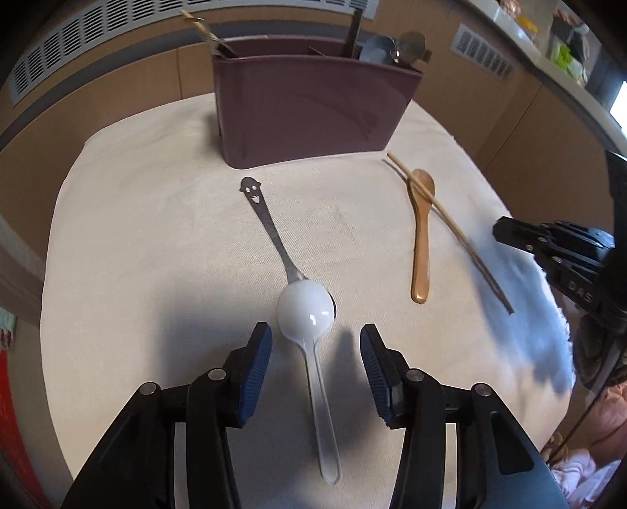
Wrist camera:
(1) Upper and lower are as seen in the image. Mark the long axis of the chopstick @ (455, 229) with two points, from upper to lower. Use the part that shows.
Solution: (387, 152) and (510, 315)
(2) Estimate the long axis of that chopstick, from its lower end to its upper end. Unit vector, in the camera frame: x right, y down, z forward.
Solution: (-0.55, -0.79, 0.28)
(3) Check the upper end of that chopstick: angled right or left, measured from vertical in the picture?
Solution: left
